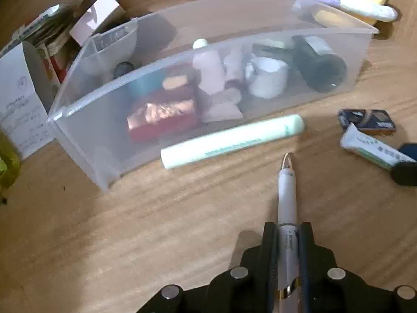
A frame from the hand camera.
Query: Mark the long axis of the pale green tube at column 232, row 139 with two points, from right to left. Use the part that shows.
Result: column 304, row 121 and column 161, row 159
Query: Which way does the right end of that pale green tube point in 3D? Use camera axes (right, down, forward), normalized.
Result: x=0.96, y=-0.27, z=0.00
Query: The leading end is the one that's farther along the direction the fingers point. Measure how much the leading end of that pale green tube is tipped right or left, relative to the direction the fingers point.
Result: Right by 68 degrees.
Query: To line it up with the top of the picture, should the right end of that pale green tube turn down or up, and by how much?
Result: Turn it down by 15 degrees.
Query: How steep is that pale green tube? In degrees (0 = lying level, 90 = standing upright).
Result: 2 degrees.
